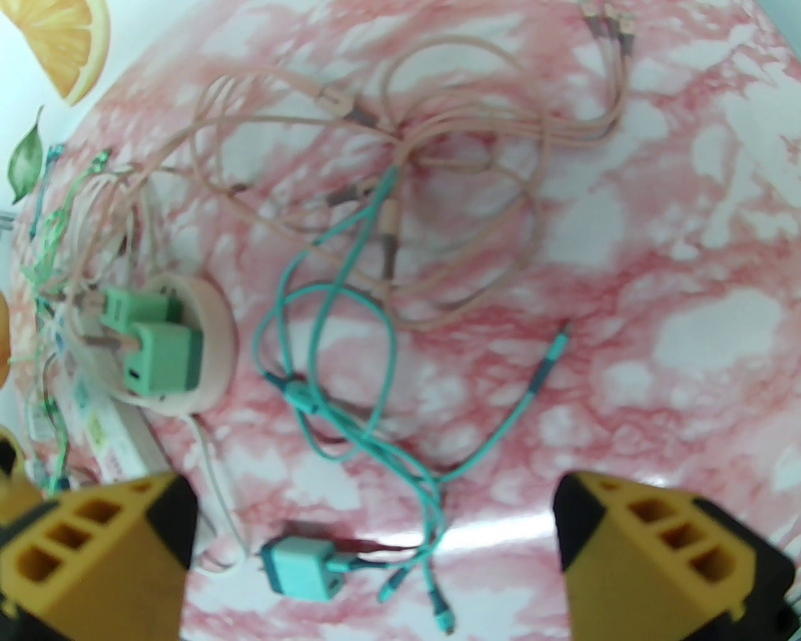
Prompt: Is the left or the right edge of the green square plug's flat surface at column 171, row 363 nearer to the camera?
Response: The left edge

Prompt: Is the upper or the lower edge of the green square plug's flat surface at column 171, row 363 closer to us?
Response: The upper edge

